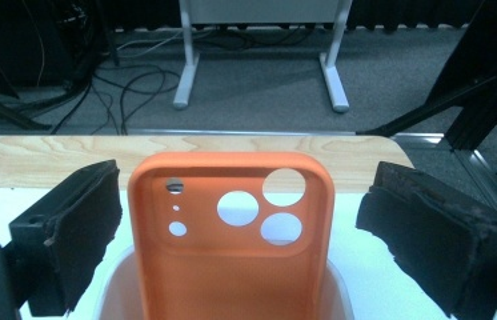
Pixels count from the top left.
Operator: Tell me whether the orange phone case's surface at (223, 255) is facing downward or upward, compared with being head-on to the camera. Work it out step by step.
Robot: Normal (right, down, forward): x=0.07, y=0.32, z=-0.95
Result: down
